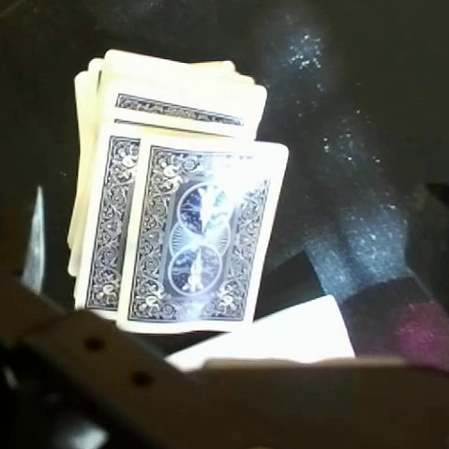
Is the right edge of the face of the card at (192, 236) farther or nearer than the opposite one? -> farther
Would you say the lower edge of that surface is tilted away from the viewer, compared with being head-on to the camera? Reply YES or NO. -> YES
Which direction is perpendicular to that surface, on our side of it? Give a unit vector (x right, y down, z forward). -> (0.32, 0.38, -0.87)
